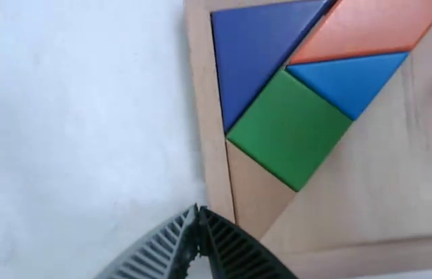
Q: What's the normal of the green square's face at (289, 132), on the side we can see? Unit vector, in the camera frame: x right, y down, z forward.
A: (-0.06, -0.08, -0.99)
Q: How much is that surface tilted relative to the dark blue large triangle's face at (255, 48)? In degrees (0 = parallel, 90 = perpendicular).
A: 2°
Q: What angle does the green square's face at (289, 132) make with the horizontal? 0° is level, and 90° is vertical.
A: 1°
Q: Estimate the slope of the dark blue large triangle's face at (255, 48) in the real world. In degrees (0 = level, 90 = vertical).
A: 3°
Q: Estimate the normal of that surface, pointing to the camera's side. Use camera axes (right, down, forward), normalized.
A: (-0.05, -0.04, -1.00)
